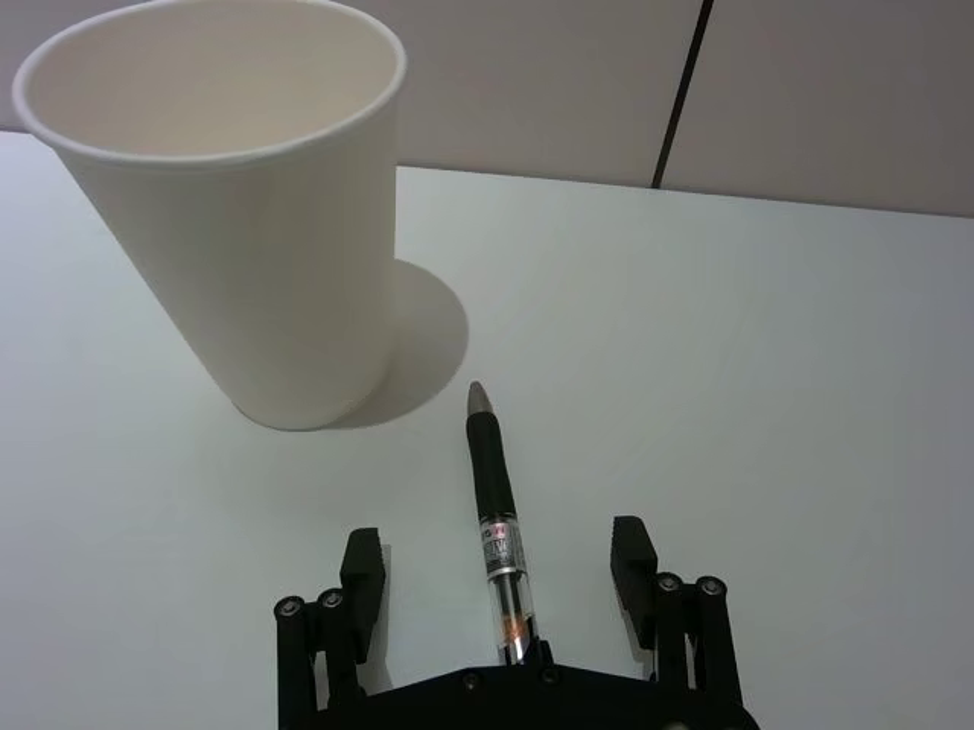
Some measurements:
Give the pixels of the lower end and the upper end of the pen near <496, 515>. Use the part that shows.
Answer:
<521, 663> and <474, 382>
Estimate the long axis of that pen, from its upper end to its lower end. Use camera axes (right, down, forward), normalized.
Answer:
[0.15, 0.76, -0.63]
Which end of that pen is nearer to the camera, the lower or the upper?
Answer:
the lower end
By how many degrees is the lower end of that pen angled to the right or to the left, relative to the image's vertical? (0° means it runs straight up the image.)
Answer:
10 degrees to the right
